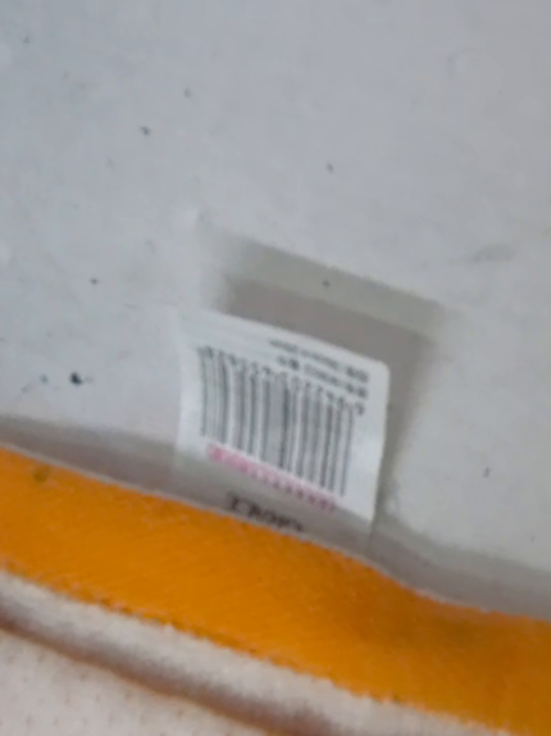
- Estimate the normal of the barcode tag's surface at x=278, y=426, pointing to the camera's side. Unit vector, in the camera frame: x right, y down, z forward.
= x=-0.49, y=0.01, z=-0.87
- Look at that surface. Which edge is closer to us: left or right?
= The right edge
